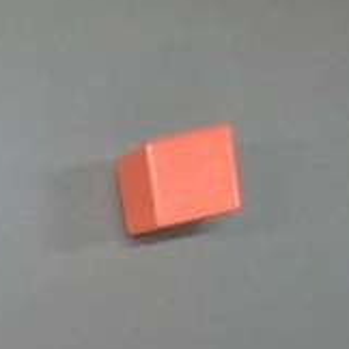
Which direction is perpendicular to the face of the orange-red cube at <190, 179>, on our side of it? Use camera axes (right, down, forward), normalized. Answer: x=0.38, y=-0.14, z=-0.92
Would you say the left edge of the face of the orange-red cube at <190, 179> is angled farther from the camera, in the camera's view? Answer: no
